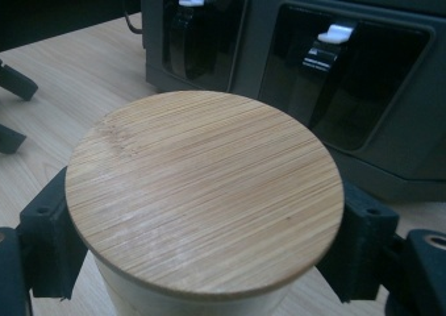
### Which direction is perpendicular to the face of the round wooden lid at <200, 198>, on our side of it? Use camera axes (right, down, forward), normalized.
(0.13, -0.72, -0.69)

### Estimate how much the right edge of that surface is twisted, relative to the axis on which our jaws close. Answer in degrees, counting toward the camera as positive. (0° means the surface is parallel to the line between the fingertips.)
0

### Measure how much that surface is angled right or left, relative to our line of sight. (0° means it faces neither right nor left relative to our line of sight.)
6° right

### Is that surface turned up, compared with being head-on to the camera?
yes

